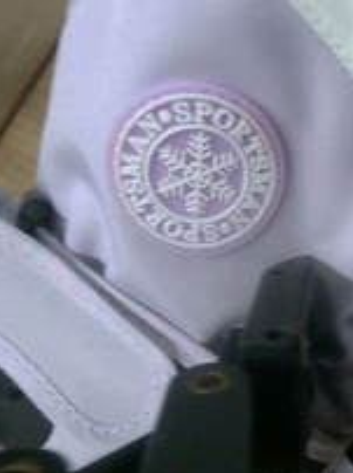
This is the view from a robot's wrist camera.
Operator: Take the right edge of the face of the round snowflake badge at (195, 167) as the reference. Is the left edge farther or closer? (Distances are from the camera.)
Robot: farther
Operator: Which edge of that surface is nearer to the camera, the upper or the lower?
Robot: upper
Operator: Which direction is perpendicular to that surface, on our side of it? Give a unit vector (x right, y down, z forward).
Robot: [-0.33, 0.29, -0.90]
